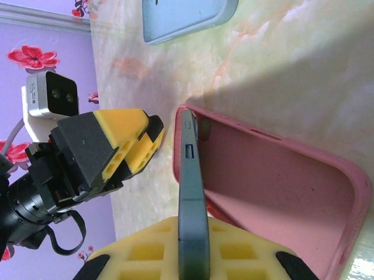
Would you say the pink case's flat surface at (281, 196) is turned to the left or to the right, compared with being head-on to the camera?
Left
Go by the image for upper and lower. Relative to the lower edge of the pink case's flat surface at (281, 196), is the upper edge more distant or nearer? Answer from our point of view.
Nearer
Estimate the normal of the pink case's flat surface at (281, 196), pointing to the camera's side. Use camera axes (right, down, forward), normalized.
[-0.85, 0.09, -0.52]
